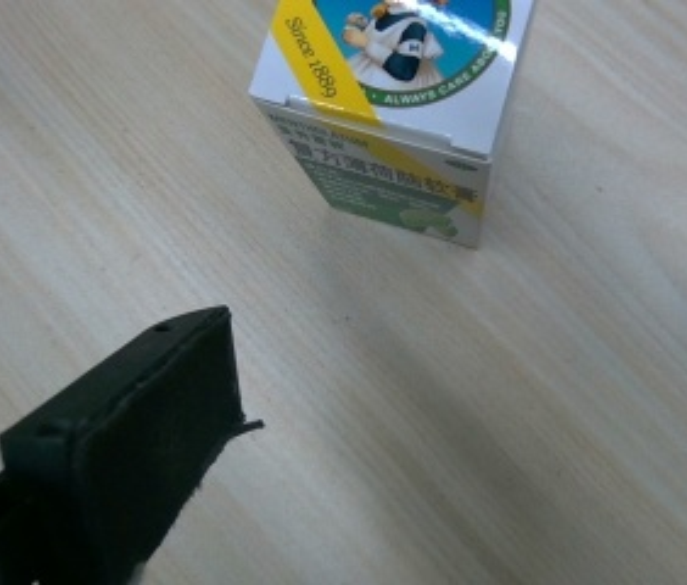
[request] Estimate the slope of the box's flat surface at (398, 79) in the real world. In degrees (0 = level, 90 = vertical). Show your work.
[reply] Normal (right, down, forward): (-0.22, -0.13, -0.97)
Up: (-0.20, -0.17, -0.97)
Result: 3°
